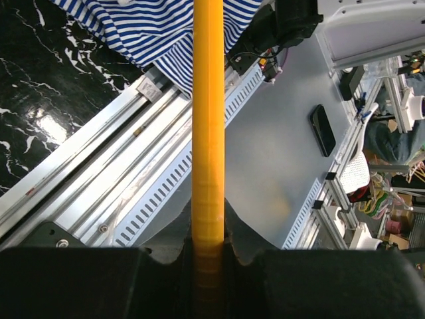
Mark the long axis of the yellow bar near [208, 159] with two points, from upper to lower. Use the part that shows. [208, 0] and [208, 318]
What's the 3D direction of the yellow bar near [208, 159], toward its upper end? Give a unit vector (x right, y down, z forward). (0.00, -1.00, 0.04)
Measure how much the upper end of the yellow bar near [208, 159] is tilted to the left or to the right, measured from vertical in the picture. 0 degrees
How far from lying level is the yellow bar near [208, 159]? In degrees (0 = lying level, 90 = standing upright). 2 degrees
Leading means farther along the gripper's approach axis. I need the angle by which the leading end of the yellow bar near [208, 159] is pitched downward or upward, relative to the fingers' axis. Upward by 39 degrees
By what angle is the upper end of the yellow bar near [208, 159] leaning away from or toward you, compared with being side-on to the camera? Away from me by 3 degrees
